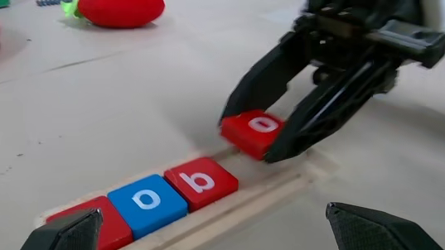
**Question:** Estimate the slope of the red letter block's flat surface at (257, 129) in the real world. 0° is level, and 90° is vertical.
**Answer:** 1 degree

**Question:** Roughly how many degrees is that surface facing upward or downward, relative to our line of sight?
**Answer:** 60 degrees upward

